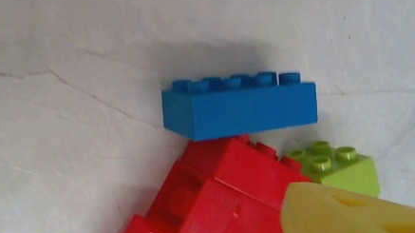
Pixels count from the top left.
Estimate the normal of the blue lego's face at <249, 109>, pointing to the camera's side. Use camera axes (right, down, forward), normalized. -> [0.48, 0.13, -0.86]
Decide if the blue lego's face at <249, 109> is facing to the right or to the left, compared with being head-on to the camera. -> right
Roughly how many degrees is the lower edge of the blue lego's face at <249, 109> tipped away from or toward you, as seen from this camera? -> away by 8°
